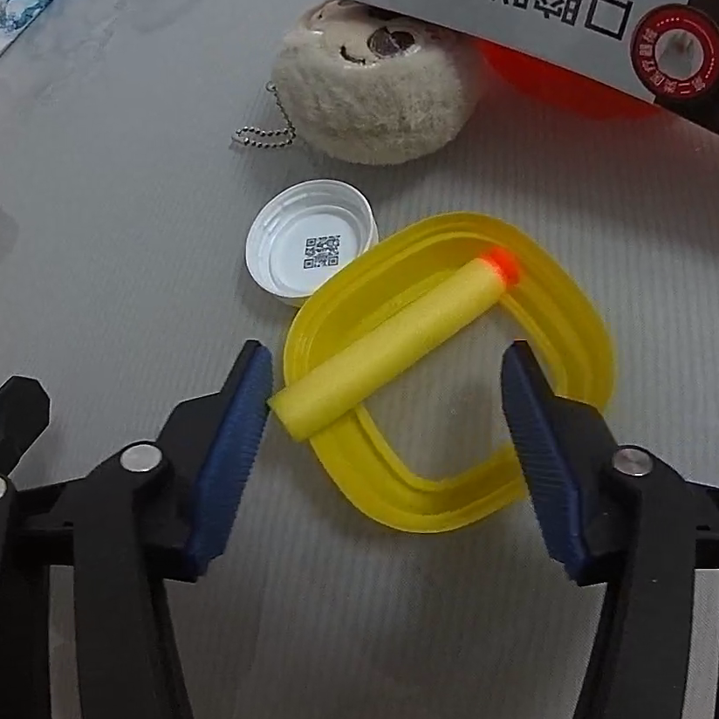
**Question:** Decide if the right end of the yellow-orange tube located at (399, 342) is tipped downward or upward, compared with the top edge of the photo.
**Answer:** Upward.

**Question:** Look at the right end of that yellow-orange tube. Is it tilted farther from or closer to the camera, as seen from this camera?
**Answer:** Farther from the camera.

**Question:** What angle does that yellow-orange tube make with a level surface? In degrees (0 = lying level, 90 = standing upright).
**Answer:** 12°.

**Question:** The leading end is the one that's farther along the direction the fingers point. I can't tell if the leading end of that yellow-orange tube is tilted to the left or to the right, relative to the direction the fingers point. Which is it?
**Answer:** To the right.

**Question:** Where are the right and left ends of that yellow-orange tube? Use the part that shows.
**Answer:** (514, 256) and (282, 424)

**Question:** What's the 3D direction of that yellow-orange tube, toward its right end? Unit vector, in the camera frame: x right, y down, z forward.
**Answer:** (0.80, -0.58, 0.15)

